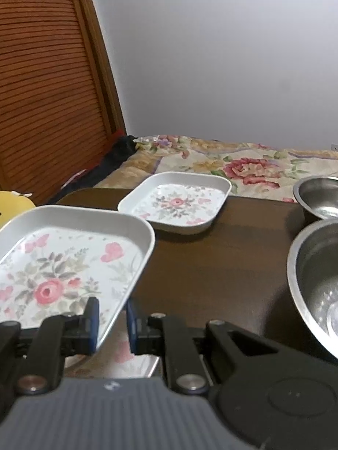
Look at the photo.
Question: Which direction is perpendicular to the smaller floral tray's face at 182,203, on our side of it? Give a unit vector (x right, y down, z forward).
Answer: (-0.13, -0.81, -0.57)

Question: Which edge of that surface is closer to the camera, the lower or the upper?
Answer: lower

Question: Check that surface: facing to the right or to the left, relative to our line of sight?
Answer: left

